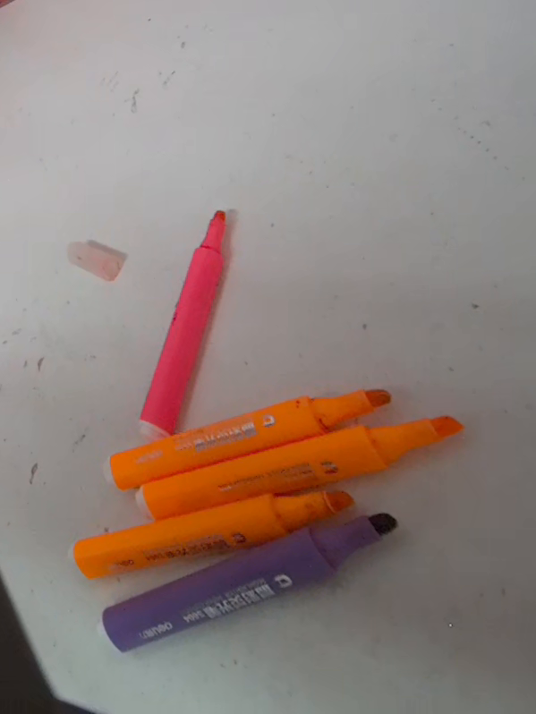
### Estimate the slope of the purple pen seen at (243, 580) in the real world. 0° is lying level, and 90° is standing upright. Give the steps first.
Ends: right (394, 519); left (107, 636)
Axis, left to right (right, down, forward): [0.83, -0.55, -0.12]
Up: [-0.40, -0.41, -0.82]
Result: 1 degree.

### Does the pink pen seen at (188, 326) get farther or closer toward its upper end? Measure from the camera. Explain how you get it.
Ends: upper (223, 211); lower (152, 442)
Axis, lower to upper (right, down, forward): [0.28, -0.91, 0.30]
Result: Farther.

